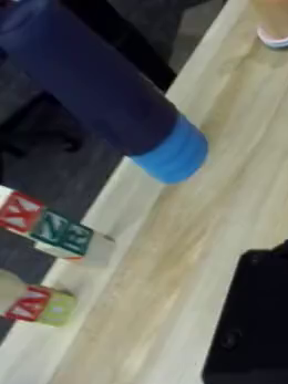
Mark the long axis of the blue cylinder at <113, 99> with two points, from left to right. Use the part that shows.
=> <7, 5> and <194, 171>
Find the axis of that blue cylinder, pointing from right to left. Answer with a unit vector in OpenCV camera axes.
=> [-0.66, -0.54, -0.52]
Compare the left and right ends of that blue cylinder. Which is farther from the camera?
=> the right end
